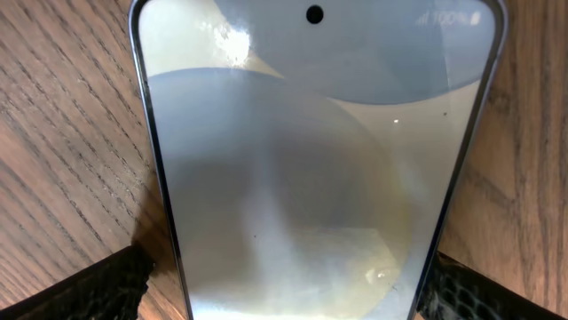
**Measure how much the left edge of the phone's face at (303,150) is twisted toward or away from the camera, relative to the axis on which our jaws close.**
2° away

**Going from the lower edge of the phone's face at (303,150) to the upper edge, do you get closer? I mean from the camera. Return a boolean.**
true

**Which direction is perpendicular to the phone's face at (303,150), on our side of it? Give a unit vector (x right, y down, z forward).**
x=-0.03, y=0.40, z=-0.91

